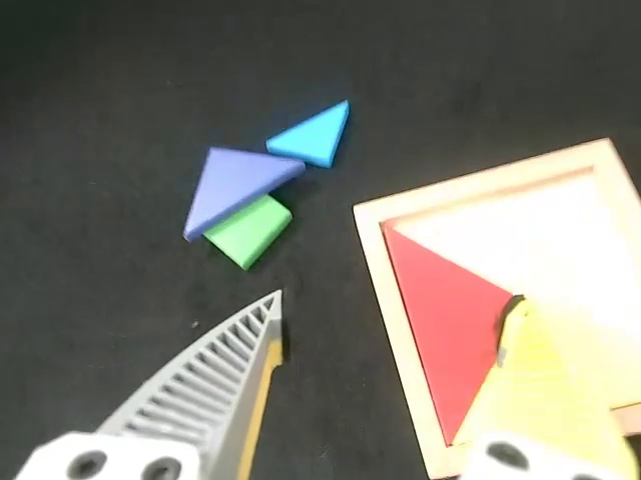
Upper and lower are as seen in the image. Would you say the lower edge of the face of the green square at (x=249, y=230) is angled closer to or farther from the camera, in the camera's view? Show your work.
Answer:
Normal (right, down, forward): x=-0.10, y=-0.27, z=-0.96
Result: closer to the camera
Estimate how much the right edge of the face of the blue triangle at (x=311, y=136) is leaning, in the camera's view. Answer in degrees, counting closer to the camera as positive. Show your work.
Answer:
Normal (right, down, forward): x=-0.10, y=-0.28, z=-0.95
Result: 8
